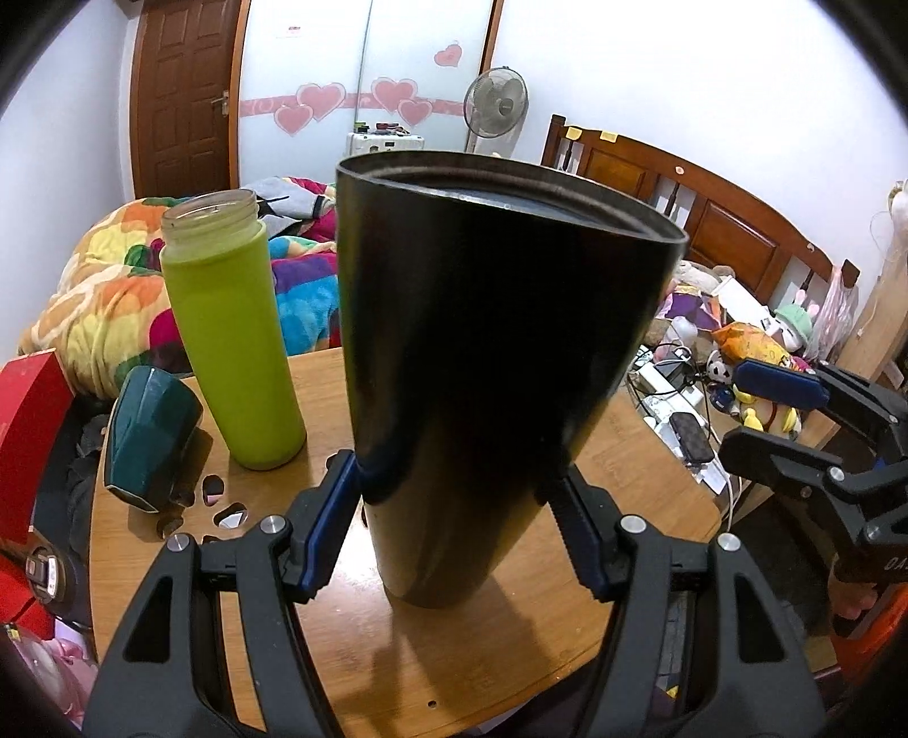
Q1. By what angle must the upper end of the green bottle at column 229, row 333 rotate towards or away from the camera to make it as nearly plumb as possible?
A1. turn it towards the camera by 2 degrees

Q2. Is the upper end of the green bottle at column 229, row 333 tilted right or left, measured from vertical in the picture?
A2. left

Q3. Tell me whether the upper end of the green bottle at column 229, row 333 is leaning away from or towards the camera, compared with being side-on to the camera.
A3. towards

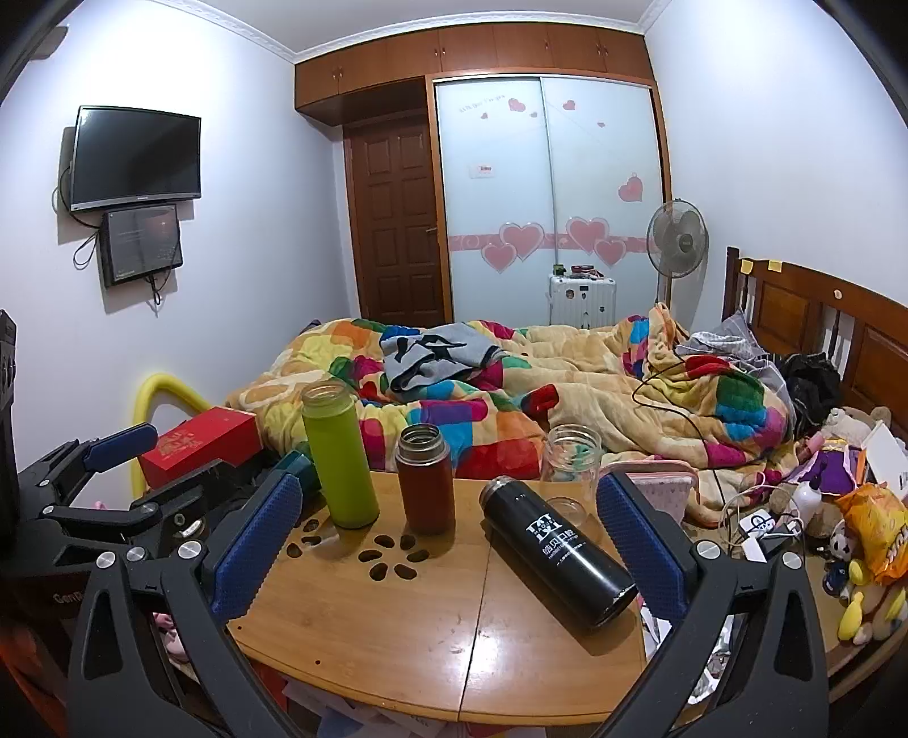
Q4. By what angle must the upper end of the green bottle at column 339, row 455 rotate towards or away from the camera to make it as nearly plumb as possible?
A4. turn it towards the camera by 2 degrees

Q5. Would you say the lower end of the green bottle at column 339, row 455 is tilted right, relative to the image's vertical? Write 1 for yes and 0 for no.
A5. 1

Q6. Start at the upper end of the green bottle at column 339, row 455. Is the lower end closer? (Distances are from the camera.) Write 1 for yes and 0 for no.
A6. 0

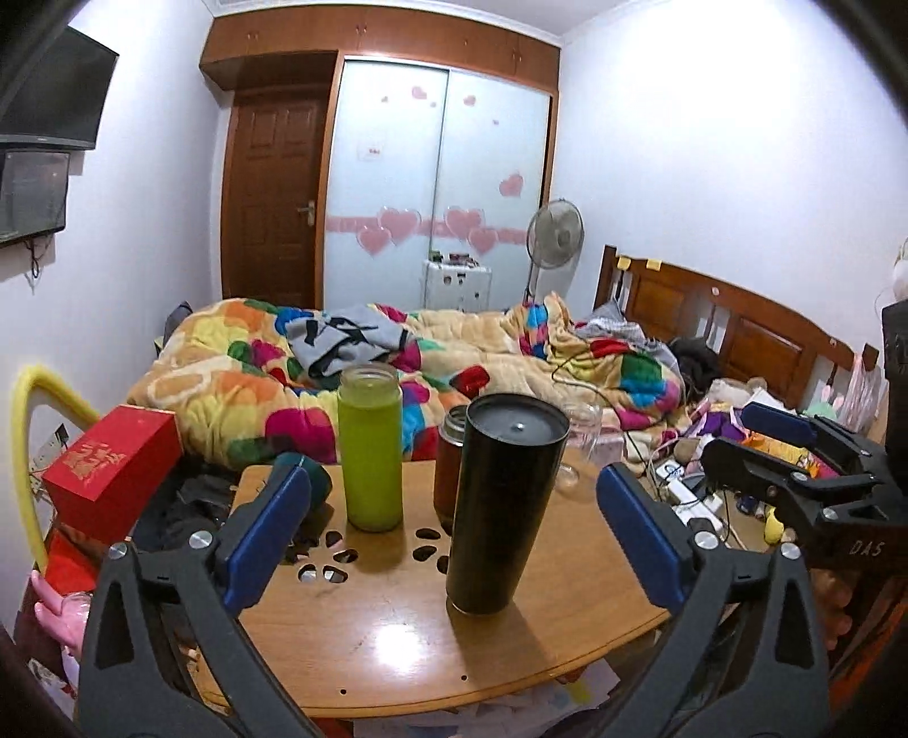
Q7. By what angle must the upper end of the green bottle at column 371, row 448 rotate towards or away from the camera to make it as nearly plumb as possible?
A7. turn it towards the camera by 2 degrees

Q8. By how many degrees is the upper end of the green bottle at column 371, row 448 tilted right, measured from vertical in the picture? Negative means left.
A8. -2

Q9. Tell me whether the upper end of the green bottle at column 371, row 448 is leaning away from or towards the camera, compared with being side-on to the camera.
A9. towards

